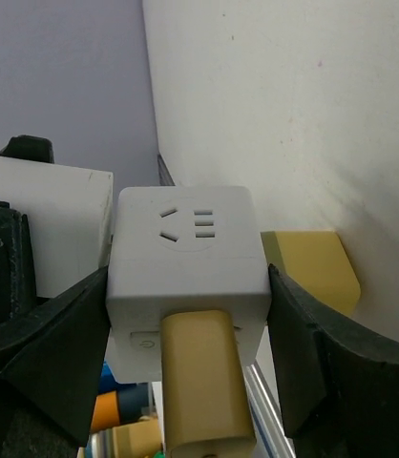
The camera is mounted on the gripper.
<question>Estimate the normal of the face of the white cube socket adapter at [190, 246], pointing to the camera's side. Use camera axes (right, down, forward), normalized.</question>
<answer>x=0.05, y=-0.68, z=-0.73</answer>
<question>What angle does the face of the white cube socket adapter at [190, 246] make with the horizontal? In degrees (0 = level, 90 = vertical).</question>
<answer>88°</answer>
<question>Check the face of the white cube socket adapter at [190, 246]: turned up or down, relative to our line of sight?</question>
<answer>up</answer>
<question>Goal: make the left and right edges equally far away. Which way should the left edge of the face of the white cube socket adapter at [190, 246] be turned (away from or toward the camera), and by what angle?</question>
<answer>turn it 2° away from the camera</answer>
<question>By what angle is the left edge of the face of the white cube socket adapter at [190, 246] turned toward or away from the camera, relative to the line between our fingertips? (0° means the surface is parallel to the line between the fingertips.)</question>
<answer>4° toward the camera</answer>
